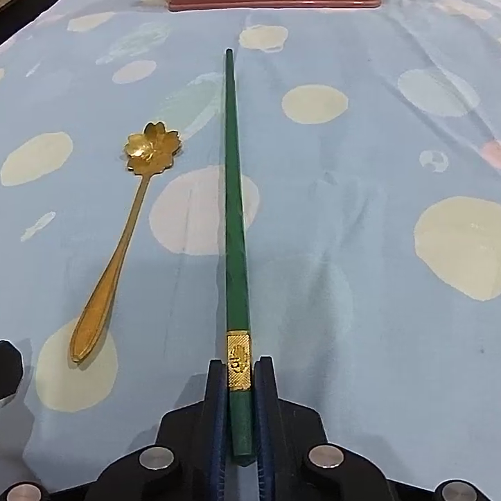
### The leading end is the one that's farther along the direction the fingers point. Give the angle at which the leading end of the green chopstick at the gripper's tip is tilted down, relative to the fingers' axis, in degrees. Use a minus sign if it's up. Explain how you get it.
Ends: upper (228, 49); lower (243, 466)
Axis, lower to upper (right, down, forward): x=-0.05, y=-0.76, z=0.64
Fingers: x=-0.02, y=-0.22, z=0.98
Result: -37

